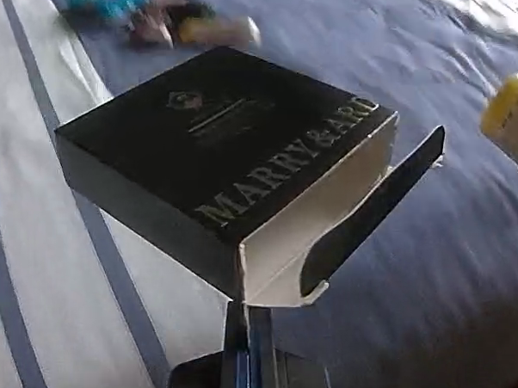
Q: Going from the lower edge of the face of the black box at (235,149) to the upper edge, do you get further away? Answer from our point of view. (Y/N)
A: Y
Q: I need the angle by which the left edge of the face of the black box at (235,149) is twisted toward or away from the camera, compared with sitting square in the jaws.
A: 4 degrees away
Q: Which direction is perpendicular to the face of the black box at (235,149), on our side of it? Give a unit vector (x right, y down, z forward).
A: (-0.04, -0.74, -0.67)
